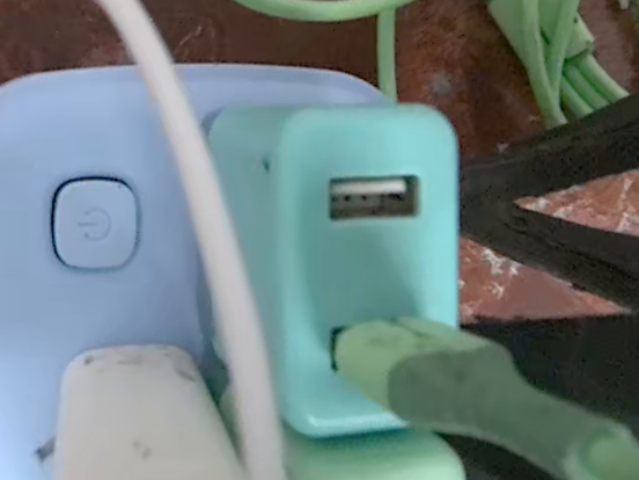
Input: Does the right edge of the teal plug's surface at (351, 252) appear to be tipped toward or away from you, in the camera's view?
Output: away
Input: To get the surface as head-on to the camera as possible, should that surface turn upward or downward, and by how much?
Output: turn it up by 10°
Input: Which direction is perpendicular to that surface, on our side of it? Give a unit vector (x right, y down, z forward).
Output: [0.33, 0.15, -0.93]
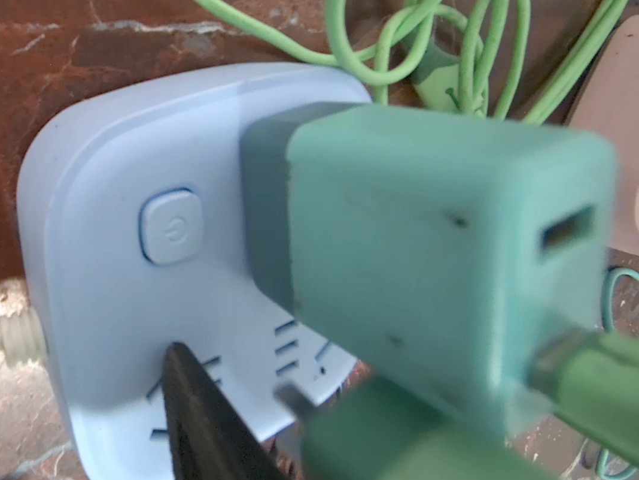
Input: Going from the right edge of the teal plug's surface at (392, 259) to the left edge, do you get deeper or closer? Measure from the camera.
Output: deeper
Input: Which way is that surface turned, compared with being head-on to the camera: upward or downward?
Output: down
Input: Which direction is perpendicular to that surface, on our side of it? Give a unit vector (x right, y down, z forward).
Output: [-0.64, 0.34, -0.69]
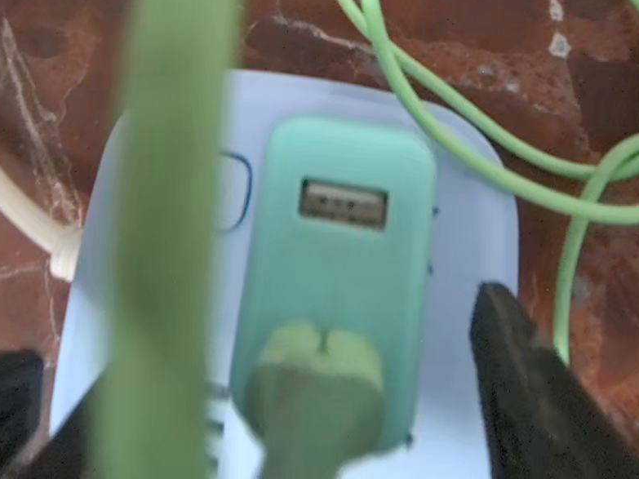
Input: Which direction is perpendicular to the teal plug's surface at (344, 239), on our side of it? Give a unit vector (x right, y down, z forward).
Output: [-0.11, 0.14, -0.98]
